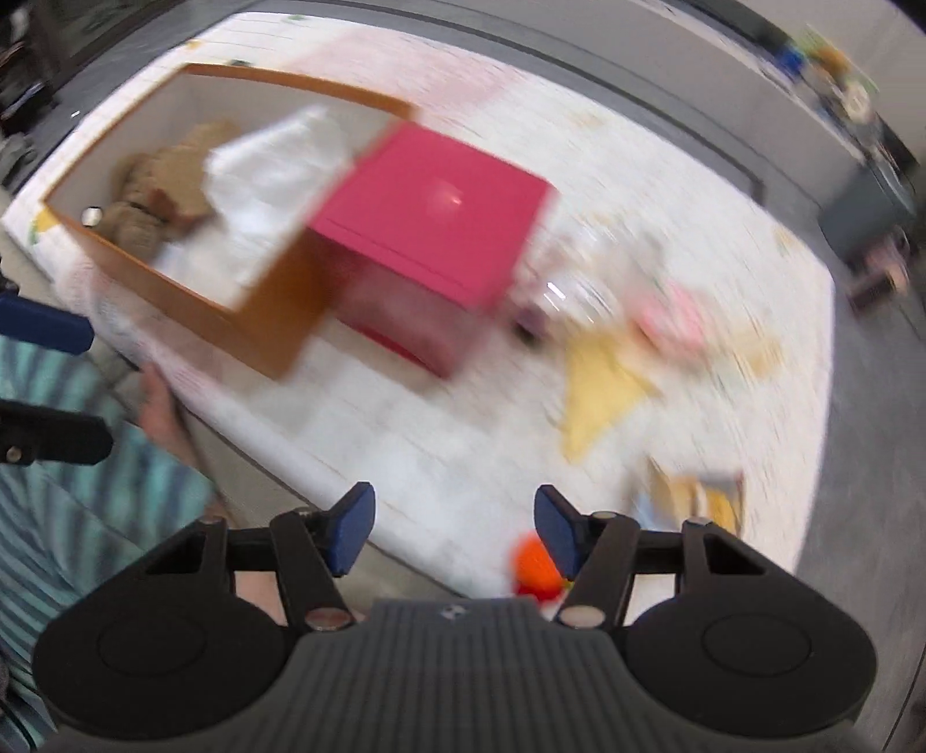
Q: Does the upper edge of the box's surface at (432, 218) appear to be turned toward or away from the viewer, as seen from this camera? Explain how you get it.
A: Normal (right, down, forward): x=0.12, y=-0.33, z=-0.94
Result: away from the viewer
